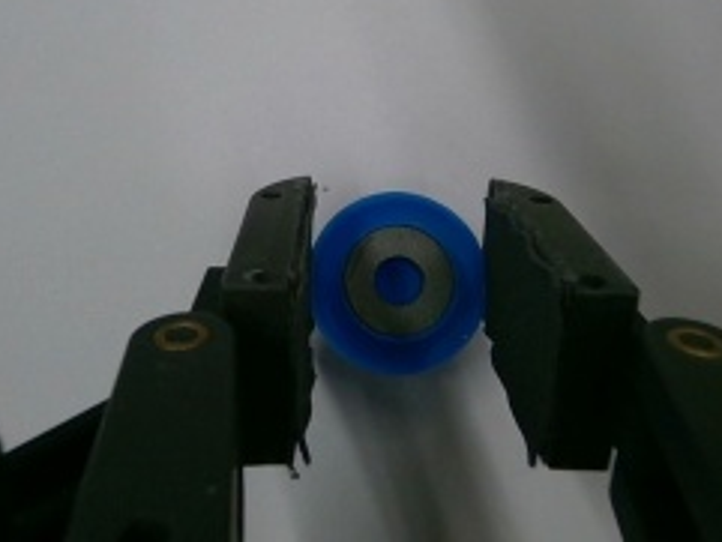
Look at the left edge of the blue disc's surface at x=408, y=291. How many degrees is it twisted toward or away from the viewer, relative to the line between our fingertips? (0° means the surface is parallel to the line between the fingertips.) Toward by 1 deg
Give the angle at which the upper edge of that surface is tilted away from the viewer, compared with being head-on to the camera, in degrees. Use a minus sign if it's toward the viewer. -1
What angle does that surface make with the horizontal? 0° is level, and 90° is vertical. 12 deg
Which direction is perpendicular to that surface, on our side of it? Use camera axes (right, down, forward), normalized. (0.06, -0.01, -1.00)
